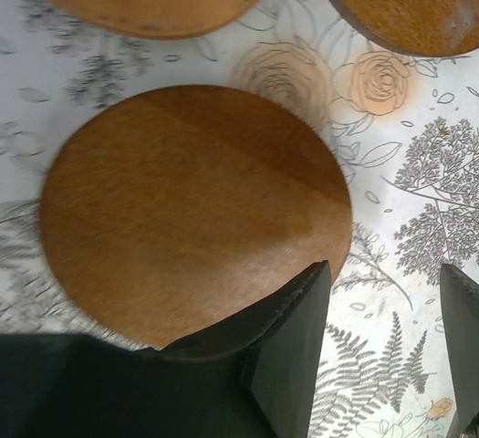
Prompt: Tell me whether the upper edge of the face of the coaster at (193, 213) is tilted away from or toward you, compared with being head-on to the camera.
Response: toward

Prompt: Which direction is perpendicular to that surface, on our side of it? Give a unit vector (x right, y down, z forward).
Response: [0.08, 0.36, -0.93]

